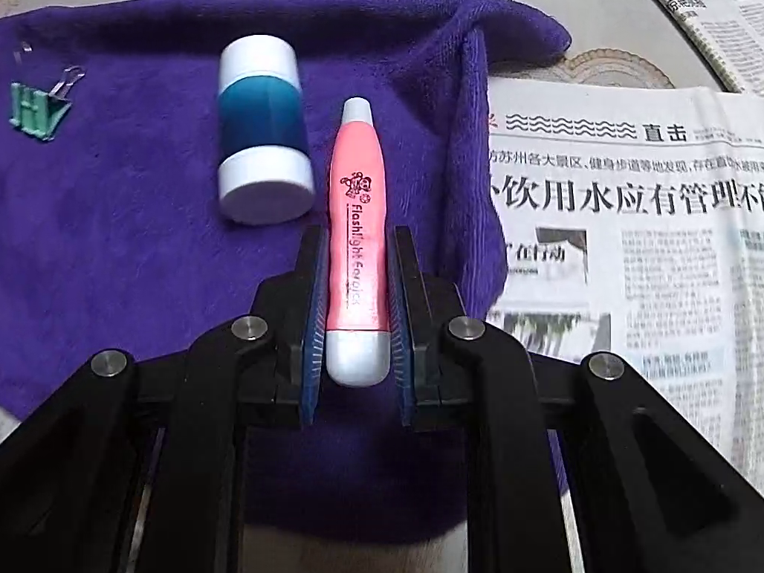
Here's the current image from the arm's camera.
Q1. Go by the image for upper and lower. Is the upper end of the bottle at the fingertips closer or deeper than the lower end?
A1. Deeper.

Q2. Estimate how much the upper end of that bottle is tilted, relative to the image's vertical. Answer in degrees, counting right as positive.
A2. 0

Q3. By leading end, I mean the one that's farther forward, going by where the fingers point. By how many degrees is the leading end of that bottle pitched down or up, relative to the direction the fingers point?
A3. 40 degrees up.

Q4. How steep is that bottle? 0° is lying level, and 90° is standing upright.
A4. 1 degree.

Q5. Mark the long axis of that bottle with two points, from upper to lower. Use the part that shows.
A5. column 356, row 97 and column 359, row 386

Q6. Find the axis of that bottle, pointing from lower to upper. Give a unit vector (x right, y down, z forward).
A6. [-0.03, -0.96, 0.26]

